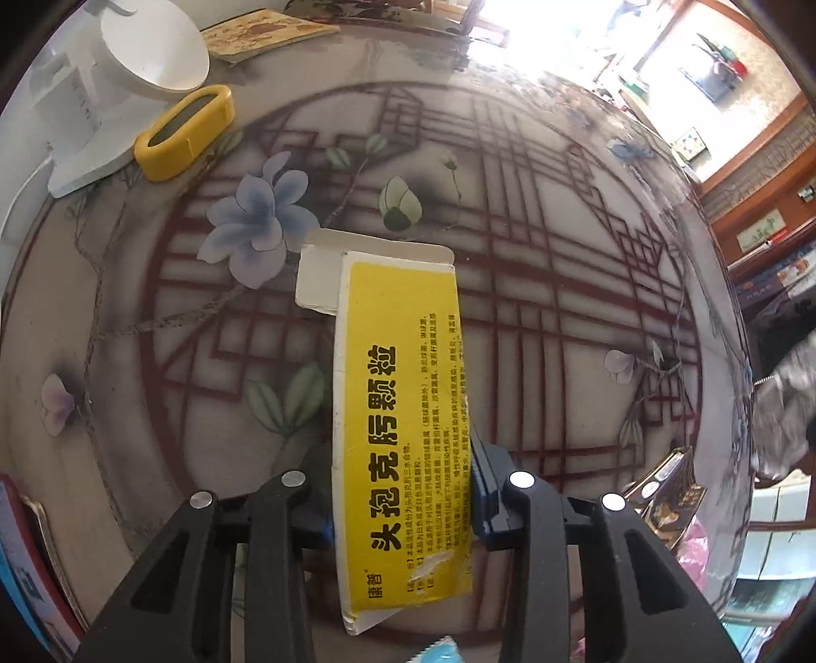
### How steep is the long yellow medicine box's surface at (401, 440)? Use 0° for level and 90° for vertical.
6°

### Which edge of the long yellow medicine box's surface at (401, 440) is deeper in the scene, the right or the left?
the right edge

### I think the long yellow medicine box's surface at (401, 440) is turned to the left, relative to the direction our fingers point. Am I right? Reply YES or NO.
NO

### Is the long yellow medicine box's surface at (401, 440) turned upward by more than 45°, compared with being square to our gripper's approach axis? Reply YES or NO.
NO

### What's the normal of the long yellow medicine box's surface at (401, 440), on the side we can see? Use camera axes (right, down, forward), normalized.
x=0.30, y=-0.29, z=-0.91

